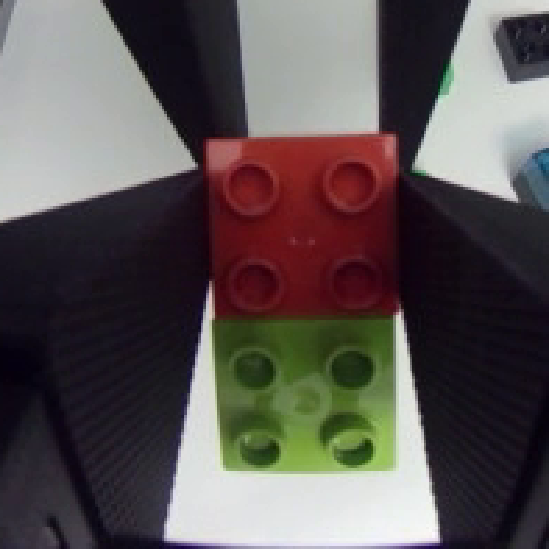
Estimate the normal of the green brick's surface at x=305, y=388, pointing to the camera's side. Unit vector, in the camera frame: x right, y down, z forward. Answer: x=-0.08, y=0.15, z=-0.98
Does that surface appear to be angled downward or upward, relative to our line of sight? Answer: Downward
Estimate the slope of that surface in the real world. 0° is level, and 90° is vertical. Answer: 21°
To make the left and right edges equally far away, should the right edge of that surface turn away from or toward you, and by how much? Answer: Turn it away from me by 2°
